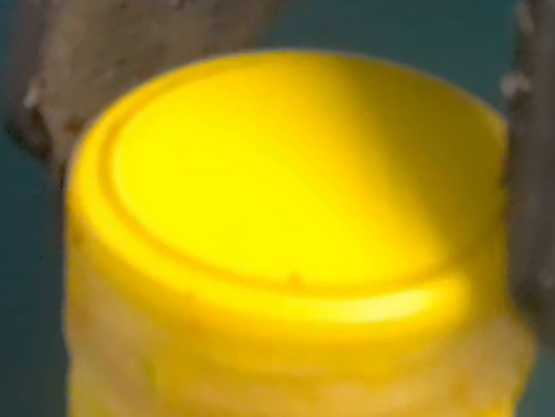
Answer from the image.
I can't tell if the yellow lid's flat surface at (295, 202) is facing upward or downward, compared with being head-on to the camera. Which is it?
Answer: up
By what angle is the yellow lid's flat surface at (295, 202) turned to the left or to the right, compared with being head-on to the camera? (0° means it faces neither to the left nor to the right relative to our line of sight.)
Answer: 5 degrees right
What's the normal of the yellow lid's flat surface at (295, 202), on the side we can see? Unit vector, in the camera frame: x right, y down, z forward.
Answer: x=0.05, y=-0.76, z=-0.64
